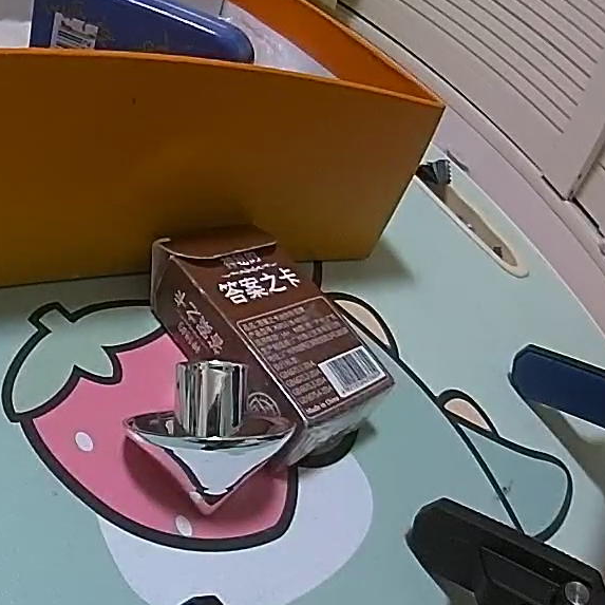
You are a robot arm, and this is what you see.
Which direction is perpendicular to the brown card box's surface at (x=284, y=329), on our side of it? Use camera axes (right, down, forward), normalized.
(0.42, -0.71, -0.57)

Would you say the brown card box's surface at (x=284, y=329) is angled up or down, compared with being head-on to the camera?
Up

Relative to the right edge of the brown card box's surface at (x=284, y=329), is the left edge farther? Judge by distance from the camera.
No

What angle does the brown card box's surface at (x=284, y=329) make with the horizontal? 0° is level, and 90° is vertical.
3°

